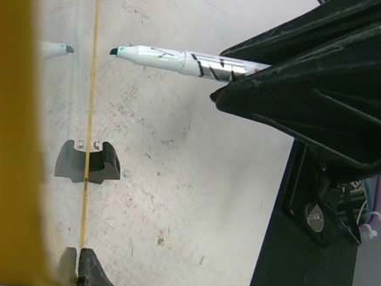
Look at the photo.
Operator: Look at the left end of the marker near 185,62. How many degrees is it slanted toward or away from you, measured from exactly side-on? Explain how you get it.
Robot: Ends: left 110,49; right 265,75
Axis, right to left (right, down, forward): [-0.93, -0.16, -0.34]
Result: 17 degrees toward
